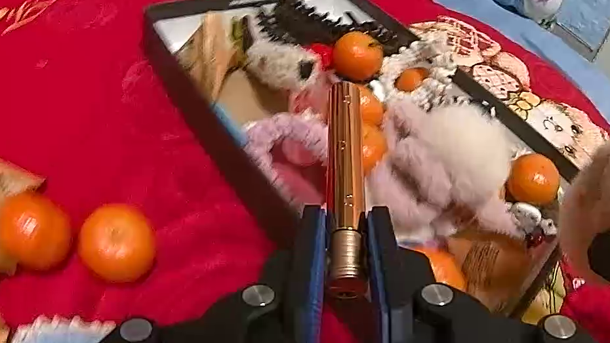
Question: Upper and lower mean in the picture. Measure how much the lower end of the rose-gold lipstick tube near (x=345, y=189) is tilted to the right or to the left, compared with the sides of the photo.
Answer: Right by 1 deg

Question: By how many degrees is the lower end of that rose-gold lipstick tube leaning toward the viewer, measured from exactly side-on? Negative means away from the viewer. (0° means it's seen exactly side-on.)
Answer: 35

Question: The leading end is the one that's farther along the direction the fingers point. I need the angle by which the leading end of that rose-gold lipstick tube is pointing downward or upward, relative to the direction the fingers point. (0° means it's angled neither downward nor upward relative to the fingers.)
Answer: Up by 31 deg

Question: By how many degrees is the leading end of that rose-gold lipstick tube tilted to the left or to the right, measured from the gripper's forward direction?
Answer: 0 deg

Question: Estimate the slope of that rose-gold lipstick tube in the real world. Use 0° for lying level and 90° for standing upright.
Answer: 6 deg

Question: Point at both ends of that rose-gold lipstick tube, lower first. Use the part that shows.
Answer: (x=347, y=297) and (x=344, y=81)

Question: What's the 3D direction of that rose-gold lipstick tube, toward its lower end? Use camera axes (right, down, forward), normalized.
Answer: [-0.05, 0.82, -0.57]

